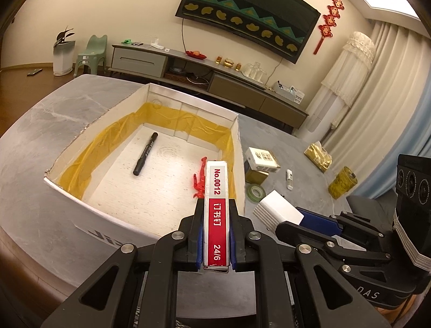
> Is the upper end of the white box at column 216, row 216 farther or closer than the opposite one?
Farther.
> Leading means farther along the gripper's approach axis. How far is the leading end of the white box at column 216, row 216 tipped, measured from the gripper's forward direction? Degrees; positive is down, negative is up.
-42
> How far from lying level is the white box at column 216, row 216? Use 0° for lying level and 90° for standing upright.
14°.
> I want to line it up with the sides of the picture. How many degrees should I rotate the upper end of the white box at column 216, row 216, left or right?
0°.
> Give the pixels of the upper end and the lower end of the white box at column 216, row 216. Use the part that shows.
column 216, row 161 and column 216, row 272
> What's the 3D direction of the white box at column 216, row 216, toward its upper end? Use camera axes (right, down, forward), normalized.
(0.00, -0.86, 0.52)
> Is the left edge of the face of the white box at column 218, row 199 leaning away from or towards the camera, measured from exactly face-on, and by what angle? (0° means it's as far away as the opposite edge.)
Towards by 3°.
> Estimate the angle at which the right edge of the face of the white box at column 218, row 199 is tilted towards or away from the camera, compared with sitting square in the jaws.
Away by 1°.
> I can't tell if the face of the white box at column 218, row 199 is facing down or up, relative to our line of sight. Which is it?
Up.
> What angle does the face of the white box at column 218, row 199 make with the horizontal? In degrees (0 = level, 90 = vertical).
23°.
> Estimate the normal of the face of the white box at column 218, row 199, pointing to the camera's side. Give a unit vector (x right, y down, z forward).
(0.03, -0.55, -0.84)
